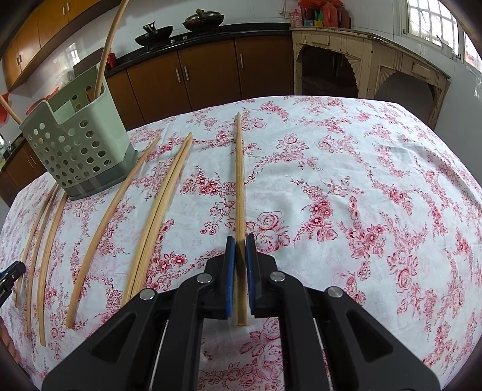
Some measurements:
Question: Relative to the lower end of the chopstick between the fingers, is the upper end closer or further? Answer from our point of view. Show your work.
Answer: Ends: upper (238, 112); lower (241, 325)
Axis, lower to upper (right, down, forward): x=-0.01, y=-0.75, z=0.66
Result: further

